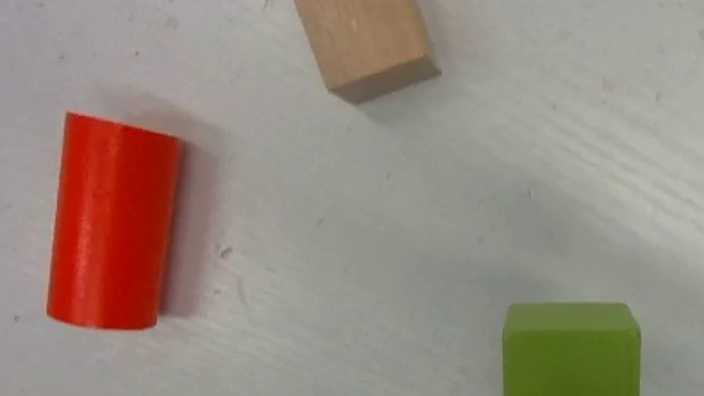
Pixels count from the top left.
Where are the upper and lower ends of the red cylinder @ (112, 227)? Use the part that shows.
(122, 122) and (103, 329)
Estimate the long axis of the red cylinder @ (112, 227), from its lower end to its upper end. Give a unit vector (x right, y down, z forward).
(0.18, -0.98, -0.06)
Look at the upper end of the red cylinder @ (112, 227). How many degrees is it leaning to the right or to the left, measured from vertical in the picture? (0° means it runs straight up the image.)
5° right
